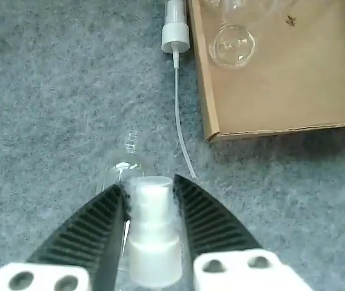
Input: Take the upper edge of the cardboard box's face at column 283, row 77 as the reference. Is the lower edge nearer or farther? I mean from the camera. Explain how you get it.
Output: Normal (right, down, forward): (0.01, -0.10, -0.99)
Result: nearer
